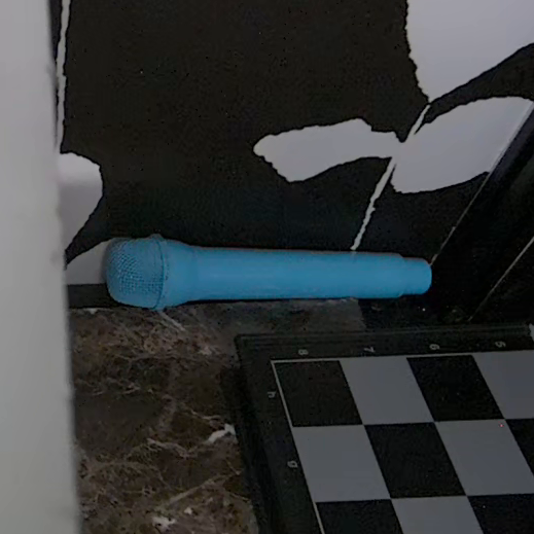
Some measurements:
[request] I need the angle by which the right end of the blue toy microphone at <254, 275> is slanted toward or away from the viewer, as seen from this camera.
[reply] Away by 29 degrees
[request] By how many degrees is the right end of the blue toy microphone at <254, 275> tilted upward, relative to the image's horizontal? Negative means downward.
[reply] -1
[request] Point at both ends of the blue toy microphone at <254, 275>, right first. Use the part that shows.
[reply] <430, 277> and <103, 273>
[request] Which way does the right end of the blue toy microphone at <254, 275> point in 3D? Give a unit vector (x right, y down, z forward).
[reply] [0.88, 0.01, 0.47]
